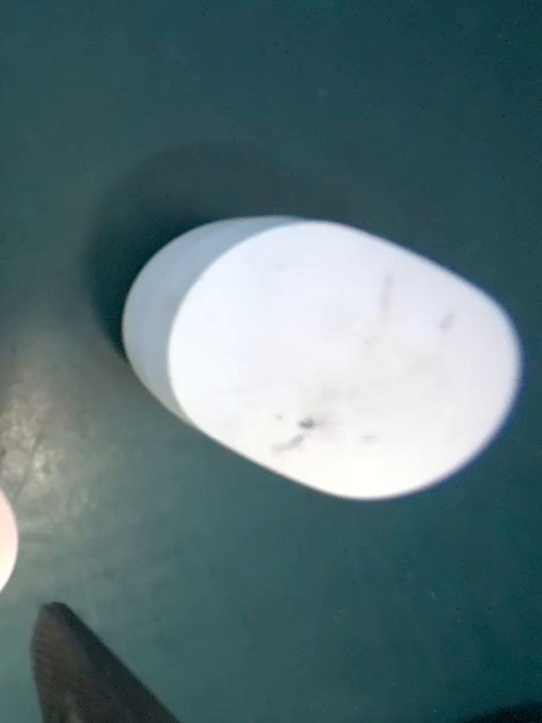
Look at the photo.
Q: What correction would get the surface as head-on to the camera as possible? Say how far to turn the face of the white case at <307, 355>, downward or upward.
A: Turn it 15° up
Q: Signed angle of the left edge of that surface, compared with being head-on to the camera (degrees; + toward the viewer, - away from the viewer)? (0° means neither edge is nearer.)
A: 37
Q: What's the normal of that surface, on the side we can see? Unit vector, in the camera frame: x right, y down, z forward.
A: (0.56, 0.21, -0.80)
